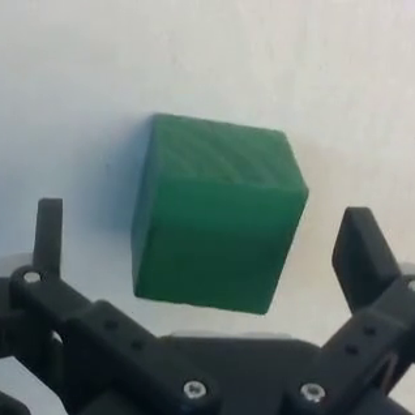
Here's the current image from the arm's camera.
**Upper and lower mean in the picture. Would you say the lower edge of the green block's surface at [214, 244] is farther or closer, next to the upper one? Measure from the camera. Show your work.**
Normal (right, down, forward): [0.11, 0.46, -0.88]
Result: Farther.

